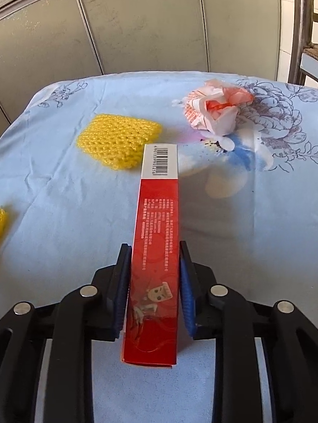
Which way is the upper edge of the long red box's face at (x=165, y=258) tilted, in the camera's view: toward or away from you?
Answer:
Away
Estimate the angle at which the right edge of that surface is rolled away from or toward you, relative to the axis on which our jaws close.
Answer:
Toward by 6°
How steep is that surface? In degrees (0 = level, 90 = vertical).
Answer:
5°
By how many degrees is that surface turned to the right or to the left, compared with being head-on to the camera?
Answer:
Left by 3°
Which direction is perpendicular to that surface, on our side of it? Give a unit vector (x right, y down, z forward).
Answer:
x=-0.08, y=-0.57, z=-0.82
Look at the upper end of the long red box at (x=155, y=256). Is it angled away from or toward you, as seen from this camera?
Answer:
Away
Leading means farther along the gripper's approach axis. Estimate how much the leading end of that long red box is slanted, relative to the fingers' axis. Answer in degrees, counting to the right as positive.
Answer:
4
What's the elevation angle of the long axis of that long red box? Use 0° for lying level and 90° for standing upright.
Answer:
3°
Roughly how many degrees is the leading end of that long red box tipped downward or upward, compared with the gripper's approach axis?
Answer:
Up by 35°
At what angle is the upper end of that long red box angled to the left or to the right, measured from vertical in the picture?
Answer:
Right by 3°
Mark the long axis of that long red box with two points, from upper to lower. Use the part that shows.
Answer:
(x=160, y=143) and (x=149, y=366)
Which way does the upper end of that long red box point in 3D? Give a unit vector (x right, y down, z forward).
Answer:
x=0.04, y=-0.82, z=0.57
